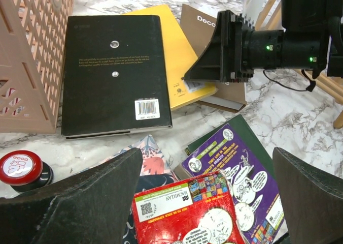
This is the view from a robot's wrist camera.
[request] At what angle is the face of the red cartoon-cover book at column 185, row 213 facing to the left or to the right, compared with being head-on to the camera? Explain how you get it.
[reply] Normal (right, down, forward): (0.22, -0.33, -0.92)
Result: 16 degrees right
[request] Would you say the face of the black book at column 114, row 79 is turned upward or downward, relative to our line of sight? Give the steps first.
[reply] Normal (right, down, forward): (-0.02, -0.36, -0.93)
Result: Up
